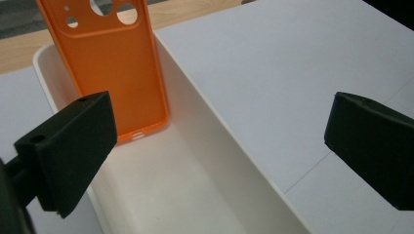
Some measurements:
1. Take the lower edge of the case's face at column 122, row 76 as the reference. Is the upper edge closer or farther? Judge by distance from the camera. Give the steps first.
Normal (right, down, forward): (0.41, 0.48, -0.78)
Result: Closer.
